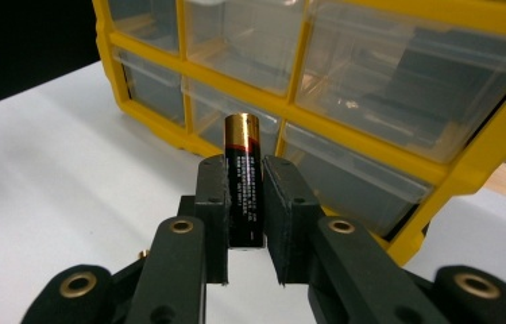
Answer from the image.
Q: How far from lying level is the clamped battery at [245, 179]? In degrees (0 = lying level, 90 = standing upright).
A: 26 degrees
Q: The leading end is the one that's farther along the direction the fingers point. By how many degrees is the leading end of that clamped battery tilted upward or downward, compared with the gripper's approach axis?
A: 52 degrees upward
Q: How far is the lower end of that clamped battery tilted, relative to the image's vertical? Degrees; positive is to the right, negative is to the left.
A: 3
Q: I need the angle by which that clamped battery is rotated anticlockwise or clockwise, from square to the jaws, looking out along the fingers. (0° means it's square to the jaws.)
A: 2 degrees anticlockwise
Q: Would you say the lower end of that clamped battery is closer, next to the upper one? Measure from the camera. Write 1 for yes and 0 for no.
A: 1
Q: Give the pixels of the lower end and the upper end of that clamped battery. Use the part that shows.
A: [249, 247] and [241, 113]
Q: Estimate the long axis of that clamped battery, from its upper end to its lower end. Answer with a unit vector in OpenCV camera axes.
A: [0.06, 0.94, -0.33]
